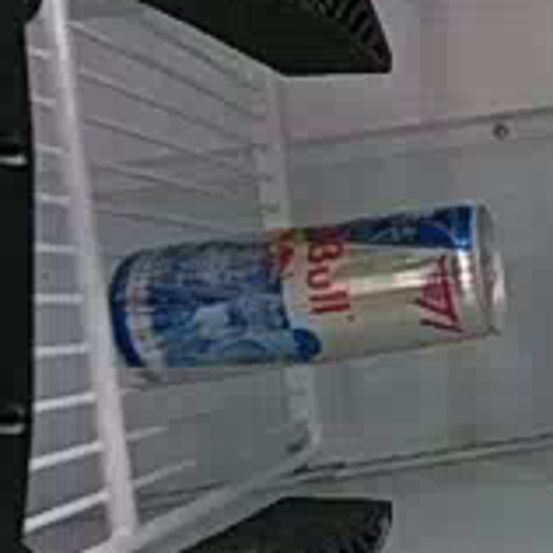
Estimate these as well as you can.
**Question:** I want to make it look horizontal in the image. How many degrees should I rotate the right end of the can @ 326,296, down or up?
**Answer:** Turn it down by 8 deg.

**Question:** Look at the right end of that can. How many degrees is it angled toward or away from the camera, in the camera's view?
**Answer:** Toward by 22 deg.

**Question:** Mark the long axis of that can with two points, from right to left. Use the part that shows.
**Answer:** 502,272 and 115,326

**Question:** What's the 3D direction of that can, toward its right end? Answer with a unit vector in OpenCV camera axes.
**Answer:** x=0.90, y=-0.14, z=-0.41

